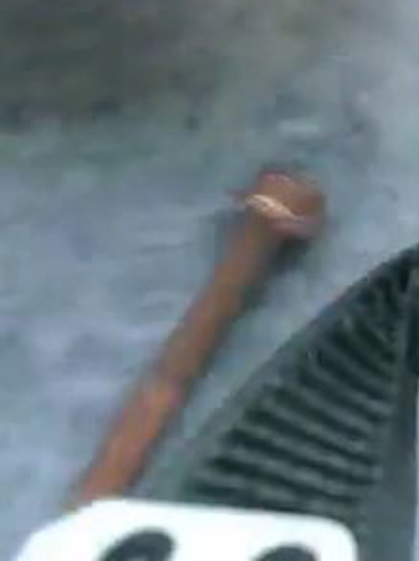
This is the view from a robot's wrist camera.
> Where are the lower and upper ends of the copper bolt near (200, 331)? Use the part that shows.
(89, 513) and (298, 175)
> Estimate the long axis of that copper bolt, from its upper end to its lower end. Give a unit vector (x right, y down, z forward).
x=-0.48, y=0.86, z=0.16
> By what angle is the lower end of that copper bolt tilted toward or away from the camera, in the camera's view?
away by 12°
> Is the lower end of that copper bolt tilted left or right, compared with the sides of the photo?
left
